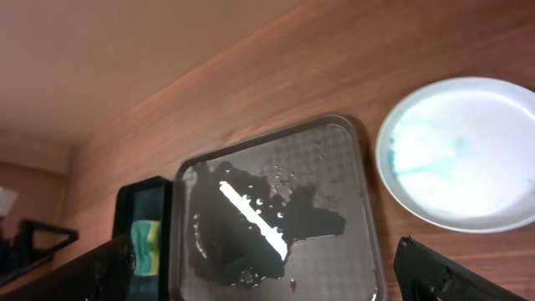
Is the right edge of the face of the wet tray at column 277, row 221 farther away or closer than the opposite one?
closer

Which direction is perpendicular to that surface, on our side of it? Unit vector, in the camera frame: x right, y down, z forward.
(-0.53, -0.27, -0.80)

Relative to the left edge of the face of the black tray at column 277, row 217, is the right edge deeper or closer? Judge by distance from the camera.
closer

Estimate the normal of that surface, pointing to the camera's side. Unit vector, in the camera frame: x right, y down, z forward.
(-0.53, -0.27, -0.80)

